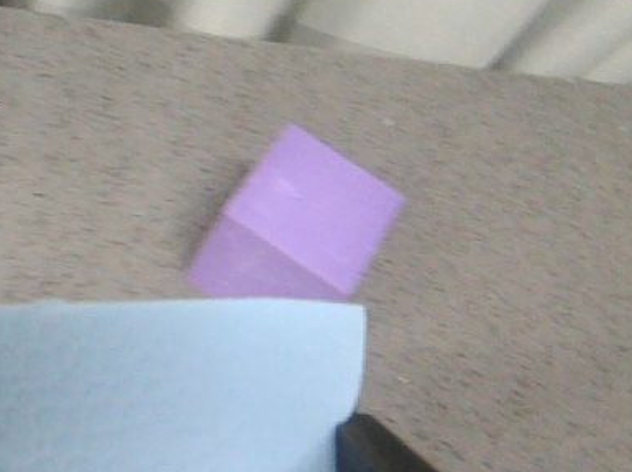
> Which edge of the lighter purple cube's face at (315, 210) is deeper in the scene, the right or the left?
right
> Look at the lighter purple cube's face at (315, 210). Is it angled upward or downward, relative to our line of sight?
up
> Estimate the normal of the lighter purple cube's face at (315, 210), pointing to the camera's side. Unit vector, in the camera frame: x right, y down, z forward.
(0.42, -0.48, -0.77)
